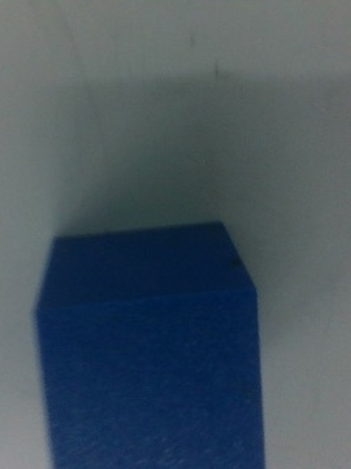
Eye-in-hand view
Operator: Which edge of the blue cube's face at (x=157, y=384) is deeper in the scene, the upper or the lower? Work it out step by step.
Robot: Normal (right, down, forward): (0.06, 0.28, -0.96)
Result: The lower edge
